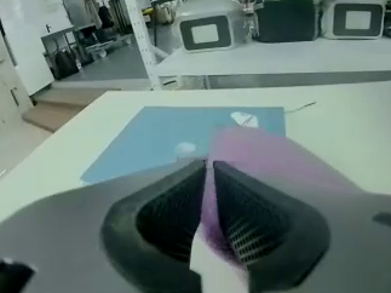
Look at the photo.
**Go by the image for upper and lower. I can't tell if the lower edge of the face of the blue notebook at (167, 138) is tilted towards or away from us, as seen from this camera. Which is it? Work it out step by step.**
Normal (right, down, forward): (-0.22, -0.67, -0.71)
Result: Towards

